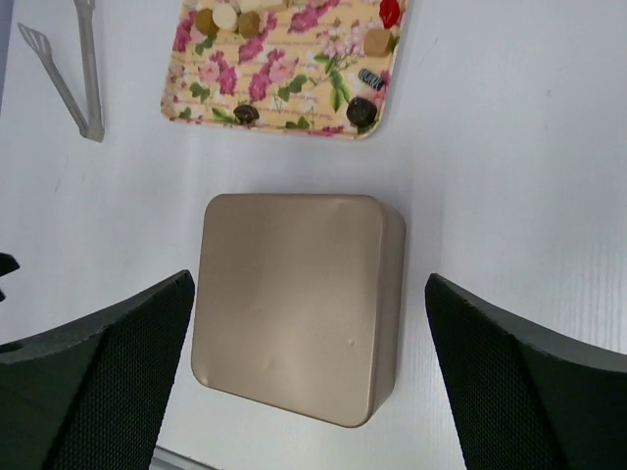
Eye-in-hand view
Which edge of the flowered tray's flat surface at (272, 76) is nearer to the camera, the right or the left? right
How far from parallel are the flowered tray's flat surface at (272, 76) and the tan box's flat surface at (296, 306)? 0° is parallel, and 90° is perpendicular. 2°
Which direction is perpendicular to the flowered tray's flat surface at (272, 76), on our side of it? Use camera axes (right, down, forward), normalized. (-0.44, -0.06, -0.89)
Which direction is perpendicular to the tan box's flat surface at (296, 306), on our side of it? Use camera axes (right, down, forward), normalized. (-0.43, -0.08, -0.90)
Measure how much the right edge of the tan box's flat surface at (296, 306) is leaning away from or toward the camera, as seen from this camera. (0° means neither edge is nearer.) toward by 28°
